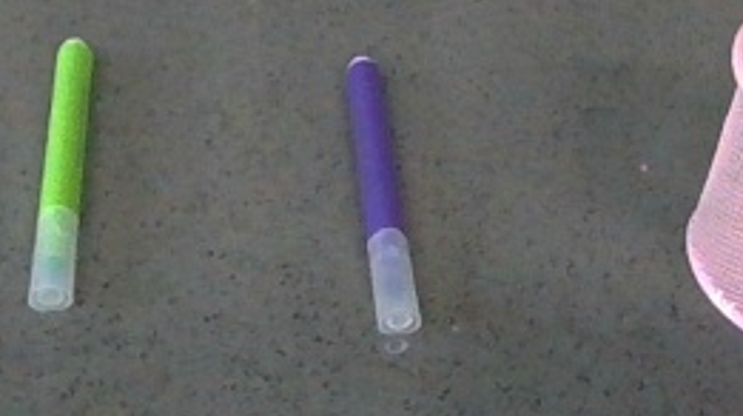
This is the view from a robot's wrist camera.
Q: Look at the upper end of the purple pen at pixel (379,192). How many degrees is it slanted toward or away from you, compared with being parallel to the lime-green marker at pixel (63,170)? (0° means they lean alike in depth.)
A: 3 deg away from me
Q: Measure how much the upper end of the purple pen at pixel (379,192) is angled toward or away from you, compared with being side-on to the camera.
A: 43 deg away from me
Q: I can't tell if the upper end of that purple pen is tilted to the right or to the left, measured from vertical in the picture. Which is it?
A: To the left
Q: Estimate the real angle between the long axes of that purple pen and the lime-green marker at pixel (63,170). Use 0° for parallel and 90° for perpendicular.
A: 4 deg
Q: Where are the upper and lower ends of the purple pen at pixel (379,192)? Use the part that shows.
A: (359,58) and (401,335)
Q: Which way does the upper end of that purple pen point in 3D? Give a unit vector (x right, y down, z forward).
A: (-0.10, -0.73, 0.67)
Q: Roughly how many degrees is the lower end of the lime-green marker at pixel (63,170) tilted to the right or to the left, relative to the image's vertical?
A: 5 deg to the left
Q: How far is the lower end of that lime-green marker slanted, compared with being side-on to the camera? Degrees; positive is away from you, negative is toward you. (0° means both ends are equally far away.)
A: -42
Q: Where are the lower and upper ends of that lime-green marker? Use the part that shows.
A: (50,309) and (75,38)
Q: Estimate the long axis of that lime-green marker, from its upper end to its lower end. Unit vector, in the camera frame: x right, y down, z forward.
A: (0.14, 0.76, -0.63)
